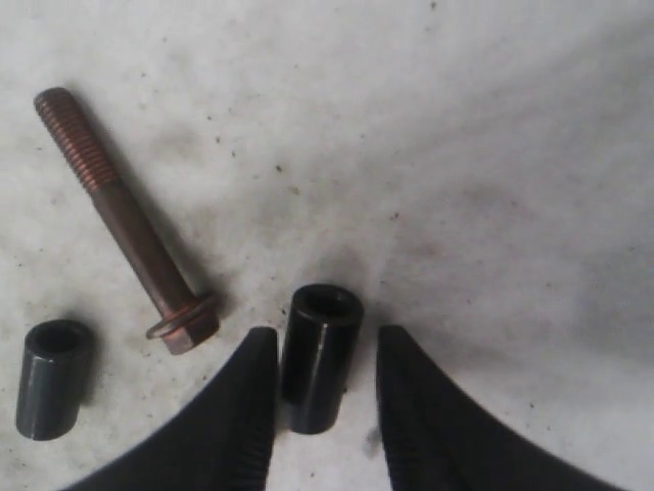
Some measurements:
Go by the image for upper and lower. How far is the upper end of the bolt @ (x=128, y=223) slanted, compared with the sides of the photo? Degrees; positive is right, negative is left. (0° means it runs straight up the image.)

-32

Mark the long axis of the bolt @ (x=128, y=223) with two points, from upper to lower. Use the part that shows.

(x=45, y=90) and (x=201, y=342)

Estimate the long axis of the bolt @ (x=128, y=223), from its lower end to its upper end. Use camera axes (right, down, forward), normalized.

[-0.50, -0.86, -0.11]

